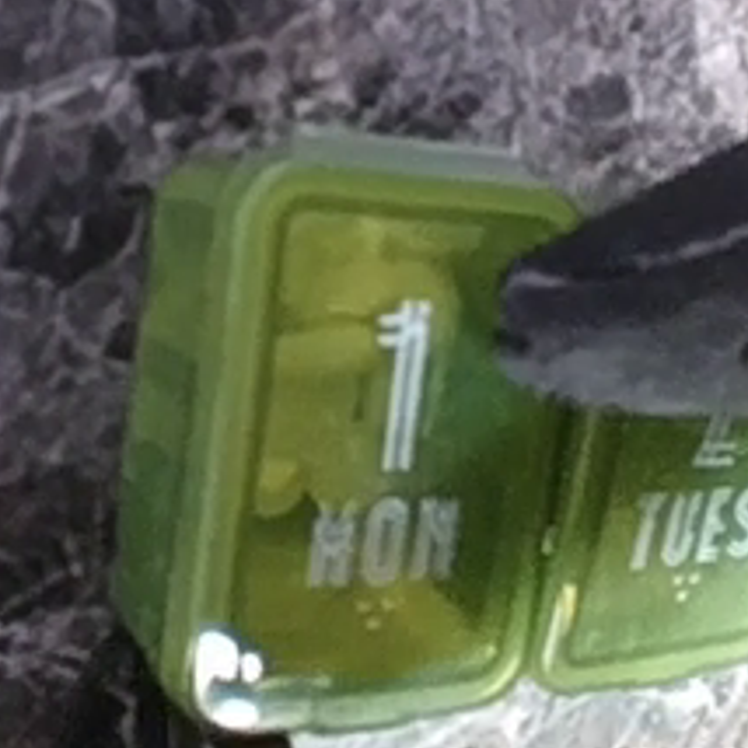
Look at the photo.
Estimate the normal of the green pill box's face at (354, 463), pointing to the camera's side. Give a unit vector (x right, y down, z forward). x=0.42, y=0.24, z=-0.88
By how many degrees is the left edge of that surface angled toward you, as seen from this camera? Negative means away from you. 25
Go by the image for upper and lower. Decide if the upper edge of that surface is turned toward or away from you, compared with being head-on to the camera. toward me
